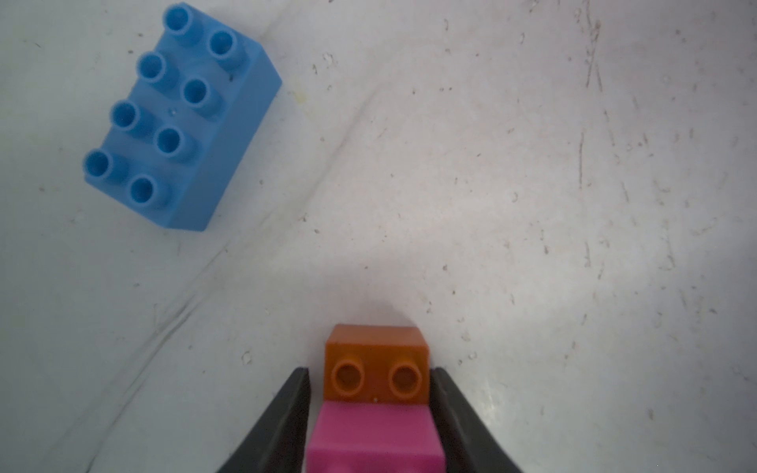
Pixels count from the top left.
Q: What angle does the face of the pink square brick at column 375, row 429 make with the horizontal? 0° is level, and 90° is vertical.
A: 80 degrees.
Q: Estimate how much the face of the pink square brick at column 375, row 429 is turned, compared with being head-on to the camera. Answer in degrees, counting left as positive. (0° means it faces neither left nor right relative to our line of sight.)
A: -3
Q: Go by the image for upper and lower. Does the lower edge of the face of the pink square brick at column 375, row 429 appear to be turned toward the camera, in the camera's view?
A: Yes.
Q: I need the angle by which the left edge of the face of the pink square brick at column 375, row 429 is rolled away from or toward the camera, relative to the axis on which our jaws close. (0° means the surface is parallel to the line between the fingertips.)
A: Toward the camera by 2 degrees.
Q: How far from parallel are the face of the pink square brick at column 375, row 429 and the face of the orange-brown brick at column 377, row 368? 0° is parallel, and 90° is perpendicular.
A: 82 degrees.
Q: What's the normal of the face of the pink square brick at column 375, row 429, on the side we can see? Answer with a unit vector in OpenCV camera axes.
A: [0.03, -0.99, -0.12]
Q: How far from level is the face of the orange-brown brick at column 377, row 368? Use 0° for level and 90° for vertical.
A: 2 degrees.
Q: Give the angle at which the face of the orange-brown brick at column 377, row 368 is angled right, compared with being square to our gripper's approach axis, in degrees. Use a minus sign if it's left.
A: -3
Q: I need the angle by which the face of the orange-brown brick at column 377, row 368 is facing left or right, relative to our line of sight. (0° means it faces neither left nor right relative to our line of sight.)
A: Left by 2 degrees.
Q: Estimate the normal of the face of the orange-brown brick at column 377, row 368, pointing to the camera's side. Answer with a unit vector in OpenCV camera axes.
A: [-0.02, -0.02, -1.00]
